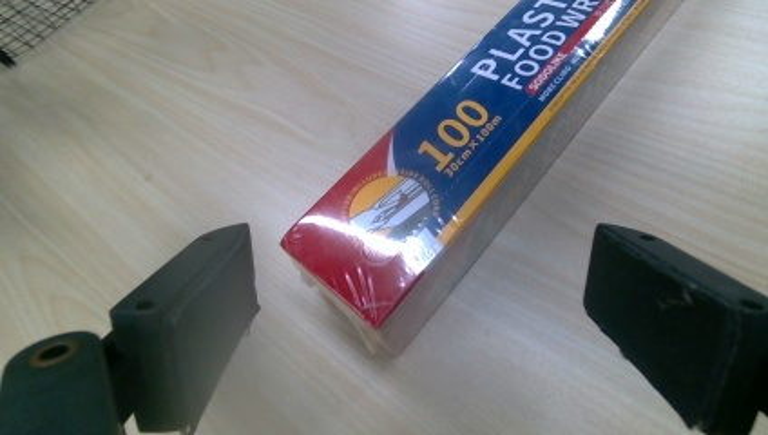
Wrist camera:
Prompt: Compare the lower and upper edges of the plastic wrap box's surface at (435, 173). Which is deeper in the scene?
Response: the upper edge

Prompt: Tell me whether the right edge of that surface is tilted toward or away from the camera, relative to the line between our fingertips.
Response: toward the camera

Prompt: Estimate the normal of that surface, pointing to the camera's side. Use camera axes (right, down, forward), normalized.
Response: [-0.15, -0.44, -0.88]

